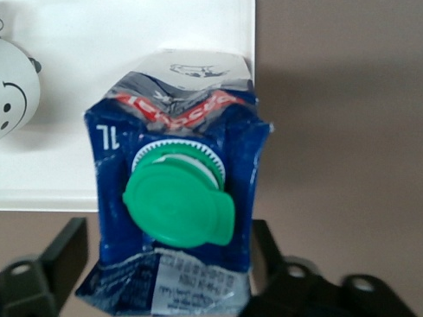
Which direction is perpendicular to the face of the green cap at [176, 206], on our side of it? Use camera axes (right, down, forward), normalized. (-0.10, 0.42, -0.90)
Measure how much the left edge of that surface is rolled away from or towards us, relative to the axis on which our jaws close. 9 degrees away from us
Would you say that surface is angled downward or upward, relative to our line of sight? downward
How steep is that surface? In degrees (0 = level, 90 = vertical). 5 degrees
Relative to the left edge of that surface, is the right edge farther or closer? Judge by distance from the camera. closer
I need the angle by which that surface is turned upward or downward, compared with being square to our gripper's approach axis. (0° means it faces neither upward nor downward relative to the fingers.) 10 degrees downward
